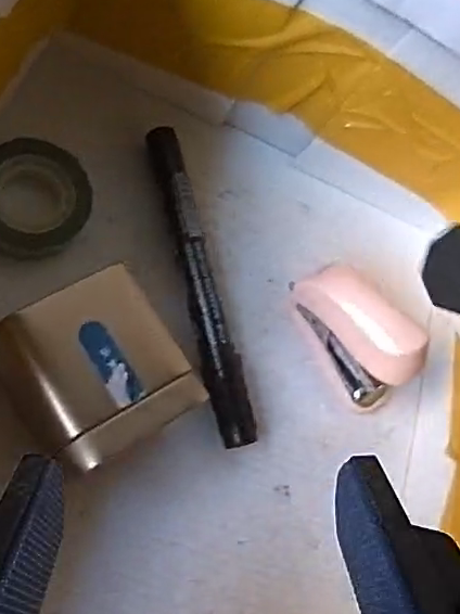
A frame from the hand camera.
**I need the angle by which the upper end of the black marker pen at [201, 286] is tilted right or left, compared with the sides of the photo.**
14° left

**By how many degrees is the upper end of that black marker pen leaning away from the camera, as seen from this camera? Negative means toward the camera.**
16

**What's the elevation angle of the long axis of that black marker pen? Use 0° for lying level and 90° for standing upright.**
2°

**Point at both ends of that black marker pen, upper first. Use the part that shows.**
[160, 126] and [241, 446]

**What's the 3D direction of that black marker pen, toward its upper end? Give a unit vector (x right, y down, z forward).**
[-0.24, -0.94, 0.23]

